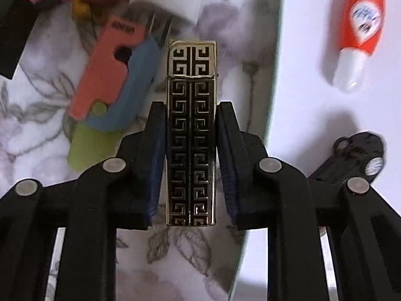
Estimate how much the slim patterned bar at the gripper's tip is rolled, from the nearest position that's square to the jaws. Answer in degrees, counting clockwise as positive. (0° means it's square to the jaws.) 2
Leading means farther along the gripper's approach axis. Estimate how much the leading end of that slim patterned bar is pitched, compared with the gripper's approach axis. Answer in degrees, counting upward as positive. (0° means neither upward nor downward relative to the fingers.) 63
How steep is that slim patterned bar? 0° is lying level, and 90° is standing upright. 7 degrees
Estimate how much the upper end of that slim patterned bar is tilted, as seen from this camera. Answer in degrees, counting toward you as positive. 9
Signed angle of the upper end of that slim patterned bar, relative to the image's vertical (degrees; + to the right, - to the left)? 2
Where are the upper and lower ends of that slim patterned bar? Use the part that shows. column 195, row 40 and column 189, row 225
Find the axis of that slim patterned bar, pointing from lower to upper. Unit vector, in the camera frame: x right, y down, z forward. (0.03, -0.98, -0.19)
